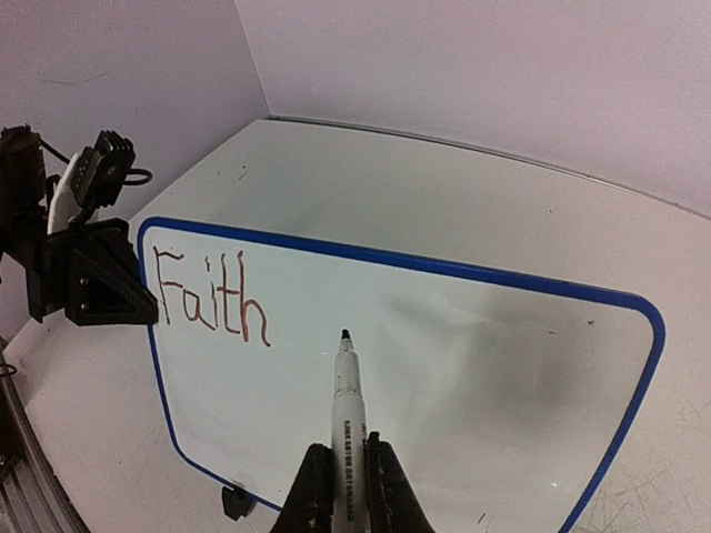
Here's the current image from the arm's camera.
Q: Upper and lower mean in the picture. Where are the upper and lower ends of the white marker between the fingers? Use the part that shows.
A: [347, 330] and [351, 532]
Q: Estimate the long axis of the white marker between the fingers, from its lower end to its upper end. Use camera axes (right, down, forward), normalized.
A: [-0.03, -0.38, 0.93]
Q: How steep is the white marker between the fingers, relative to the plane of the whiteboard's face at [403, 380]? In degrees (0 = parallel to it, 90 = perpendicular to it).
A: 65 deg
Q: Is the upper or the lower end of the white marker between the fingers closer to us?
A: Lower
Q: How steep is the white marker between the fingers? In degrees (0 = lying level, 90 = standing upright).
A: 24 deg
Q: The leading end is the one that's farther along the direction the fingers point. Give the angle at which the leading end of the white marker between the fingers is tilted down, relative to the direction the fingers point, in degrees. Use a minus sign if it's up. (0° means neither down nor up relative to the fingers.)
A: 4
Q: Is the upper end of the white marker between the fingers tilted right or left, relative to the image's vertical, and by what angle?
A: 1 deg left
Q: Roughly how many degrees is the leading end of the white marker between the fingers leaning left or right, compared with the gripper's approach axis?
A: 0 deg
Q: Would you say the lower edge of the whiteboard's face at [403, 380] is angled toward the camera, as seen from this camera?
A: No
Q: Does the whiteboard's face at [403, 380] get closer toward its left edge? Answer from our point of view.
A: No
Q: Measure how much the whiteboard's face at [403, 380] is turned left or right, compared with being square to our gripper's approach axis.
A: 24 deg left
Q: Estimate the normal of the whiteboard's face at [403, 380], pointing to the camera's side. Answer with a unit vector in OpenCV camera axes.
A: [-0.39, 0.25, -0.89]
